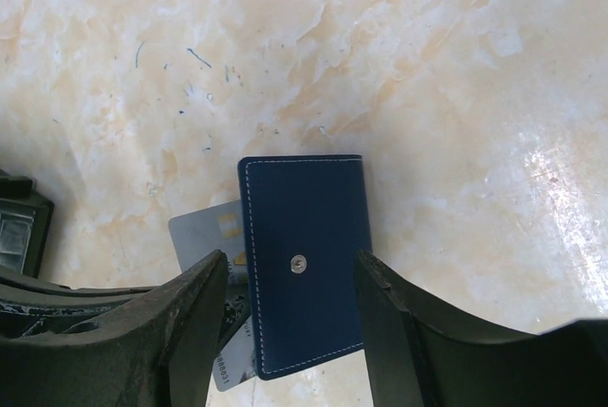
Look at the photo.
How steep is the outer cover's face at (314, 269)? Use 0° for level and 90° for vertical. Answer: 50 degrees.
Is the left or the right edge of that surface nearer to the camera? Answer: The left edge.
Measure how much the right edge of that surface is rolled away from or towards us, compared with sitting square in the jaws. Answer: 27 degrees away from us.
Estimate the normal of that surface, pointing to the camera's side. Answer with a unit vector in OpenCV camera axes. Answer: (0.47, -0.08, -0.88)
